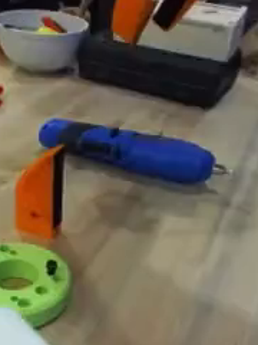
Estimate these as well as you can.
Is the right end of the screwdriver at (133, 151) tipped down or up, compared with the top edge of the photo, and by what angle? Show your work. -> Ends: right (226, 174); left (40, 127)
Result: 14° down
